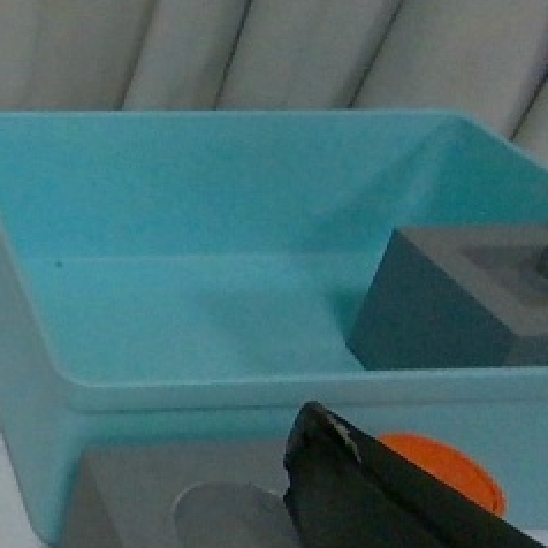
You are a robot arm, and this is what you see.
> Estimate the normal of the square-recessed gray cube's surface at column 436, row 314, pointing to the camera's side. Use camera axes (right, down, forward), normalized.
[-0.86, 0.06, -0.51]
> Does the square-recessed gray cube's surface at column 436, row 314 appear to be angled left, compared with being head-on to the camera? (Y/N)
Y
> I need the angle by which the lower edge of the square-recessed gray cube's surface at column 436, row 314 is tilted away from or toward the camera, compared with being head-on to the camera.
Away by 7 degrees
